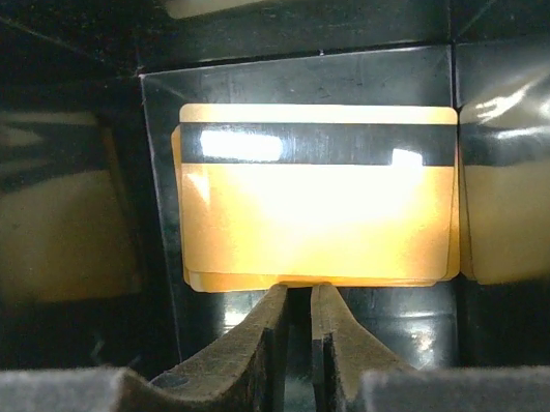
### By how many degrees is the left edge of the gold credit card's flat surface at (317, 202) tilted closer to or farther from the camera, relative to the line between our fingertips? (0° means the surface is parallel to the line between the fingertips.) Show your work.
Normal (right, down, forward): [-0.16, 0.08, -0.98]
Line between the fingertips: [1.00, -0.01, -0.09]
Result: Farther by 4°.

